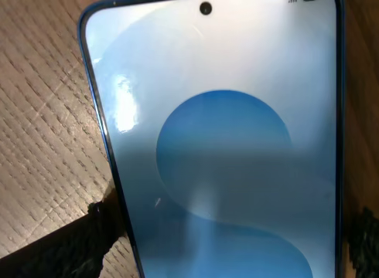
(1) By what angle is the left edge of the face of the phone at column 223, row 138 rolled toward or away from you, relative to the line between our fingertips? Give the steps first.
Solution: Normal (right, down, forward): [-0.15, 0.26, -0.95]
Line between the fingertips: [0.99, 0.01, -0.16]
Result: 0°.
